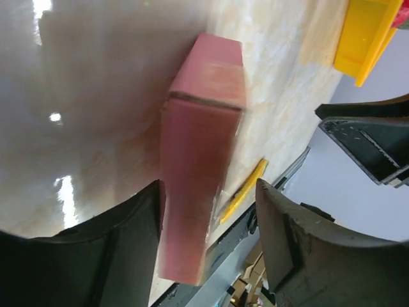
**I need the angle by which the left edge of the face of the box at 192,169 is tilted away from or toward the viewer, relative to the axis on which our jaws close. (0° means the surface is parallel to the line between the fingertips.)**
away by 1 deg

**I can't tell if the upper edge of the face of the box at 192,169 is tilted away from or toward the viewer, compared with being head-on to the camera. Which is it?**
toward

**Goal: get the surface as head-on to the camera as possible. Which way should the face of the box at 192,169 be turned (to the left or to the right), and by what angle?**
turn it right by 6 deg

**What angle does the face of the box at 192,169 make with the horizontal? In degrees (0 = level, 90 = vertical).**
54 deg

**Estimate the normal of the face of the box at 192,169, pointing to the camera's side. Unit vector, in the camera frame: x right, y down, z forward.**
(-0.04, 0.57, -0.82)

